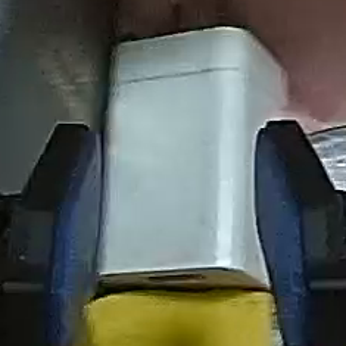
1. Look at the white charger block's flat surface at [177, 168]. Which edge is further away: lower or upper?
upper
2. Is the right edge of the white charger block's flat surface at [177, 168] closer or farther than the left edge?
closer
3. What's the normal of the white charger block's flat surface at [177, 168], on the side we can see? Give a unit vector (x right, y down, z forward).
(-0.36, -0.24, -0.90)
